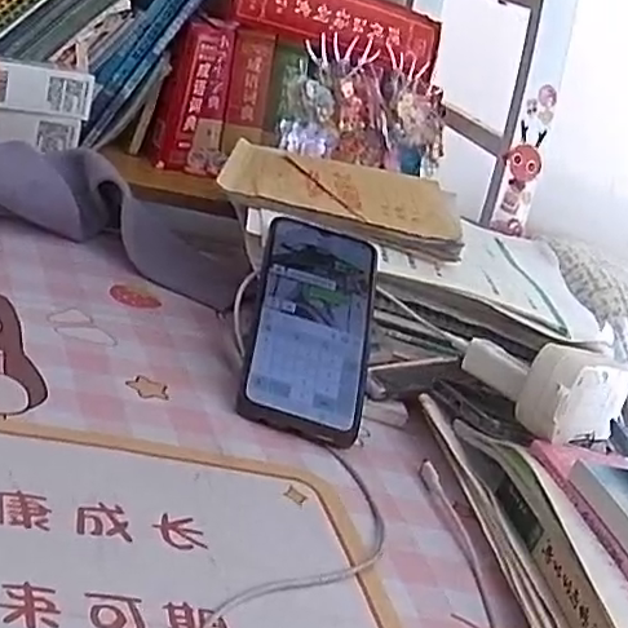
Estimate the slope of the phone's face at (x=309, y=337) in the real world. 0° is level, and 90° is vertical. 31°
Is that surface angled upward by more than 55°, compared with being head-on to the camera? No
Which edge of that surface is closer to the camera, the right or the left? Left
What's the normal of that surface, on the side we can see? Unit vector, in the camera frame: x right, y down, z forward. x=0.24, y=-0.61, z=-0.75
